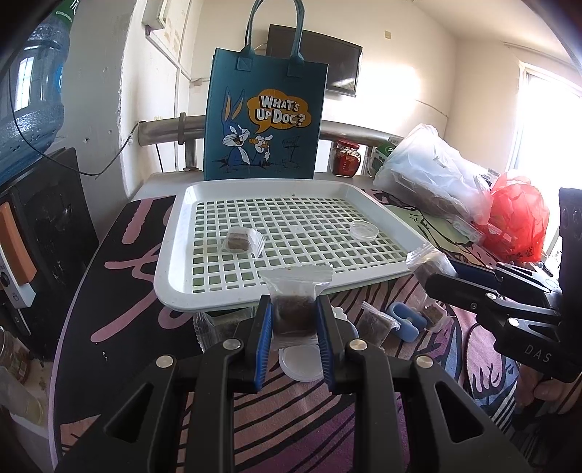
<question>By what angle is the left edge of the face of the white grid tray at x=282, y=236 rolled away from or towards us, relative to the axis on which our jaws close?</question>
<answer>Towards us by 6°.</answer>
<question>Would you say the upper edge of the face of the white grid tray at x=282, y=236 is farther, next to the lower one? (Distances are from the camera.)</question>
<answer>Yes.</answer>
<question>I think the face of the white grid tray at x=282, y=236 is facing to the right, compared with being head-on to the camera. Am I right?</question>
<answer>Yes.</answer>
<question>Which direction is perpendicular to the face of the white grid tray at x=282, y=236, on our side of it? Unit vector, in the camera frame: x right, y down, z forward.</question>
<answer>(0.12, -0.84, -0.53)</answer>
